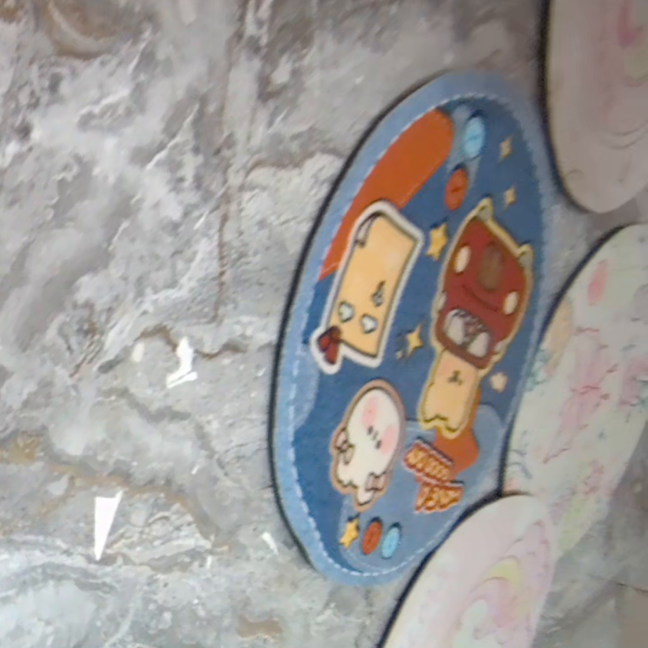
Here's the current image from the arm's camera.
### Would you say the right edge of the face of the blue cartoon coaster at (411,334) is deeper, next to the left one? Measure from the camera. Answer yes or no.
Yes.

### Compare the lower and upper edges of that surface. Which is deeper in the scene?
The lower edge.

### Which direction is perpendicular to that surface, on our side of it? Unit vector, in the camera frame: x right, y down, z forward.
(0.88, 0.09, -0.47)

